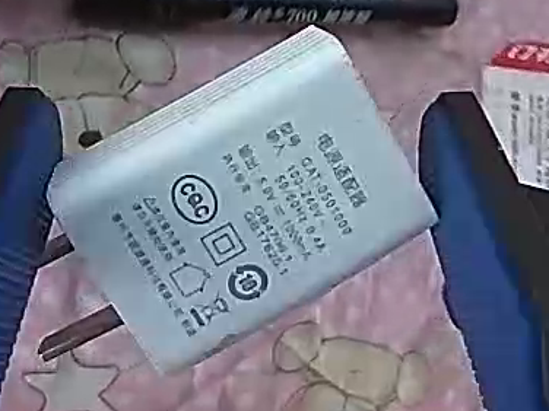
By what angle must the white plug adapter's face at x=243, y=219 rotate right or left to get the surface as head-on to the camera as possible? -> turn it 8 deg left
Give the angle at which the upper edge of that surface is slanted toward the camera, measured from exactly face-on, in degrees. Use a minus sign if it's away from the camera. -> 16
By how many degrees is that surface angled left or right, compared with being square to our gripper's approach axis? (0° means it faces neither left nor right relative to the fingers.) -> 7 deg right
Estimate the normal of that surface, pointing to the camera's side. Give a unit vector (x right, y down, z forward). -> [0.17, 0.27, -0.95]
